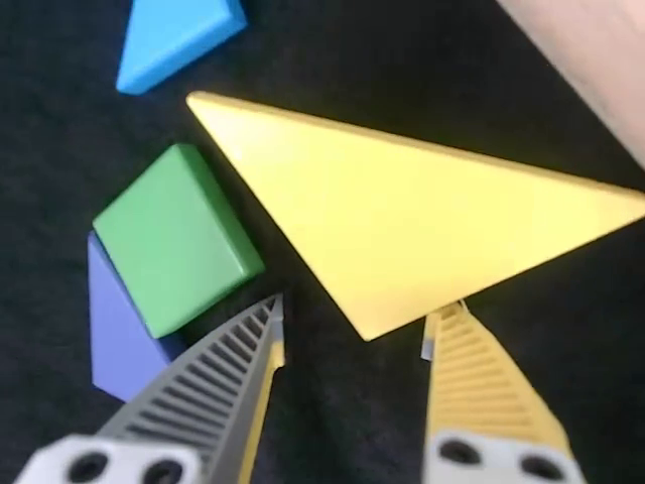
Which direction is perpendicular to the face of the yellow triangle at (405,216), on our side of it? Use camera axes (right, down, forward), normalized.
[-0.16, 0.37, -0.91]
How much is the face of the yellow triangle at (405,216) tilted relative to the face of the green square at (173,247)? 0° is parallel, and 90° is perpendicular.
4°
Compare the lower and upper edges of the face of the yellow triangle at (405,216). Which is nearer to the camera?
upper
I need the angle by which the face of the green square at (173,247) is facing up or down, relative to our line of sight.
down by 22°
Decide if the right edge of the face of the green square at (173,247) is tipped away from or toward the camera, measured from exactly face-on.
toward
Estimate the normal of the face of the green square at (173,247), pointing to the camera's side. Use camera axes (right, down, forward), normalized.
[-0.20, 0.31, -0.93]
